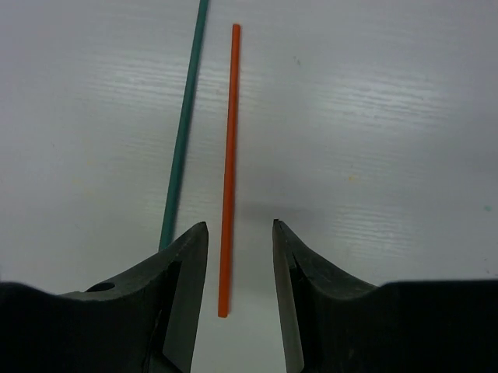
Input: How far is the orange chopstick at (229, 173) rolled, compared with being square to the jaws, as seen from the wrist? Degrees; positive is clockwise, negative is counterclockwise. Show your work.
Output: Ends: upper (237, 24); lower (223, 317)
Axis, lower to upper (right, down, forward): [0.06, -0.97, -0.23]
Fingers: [0.00, -0.76, 0.65]
Result: 5
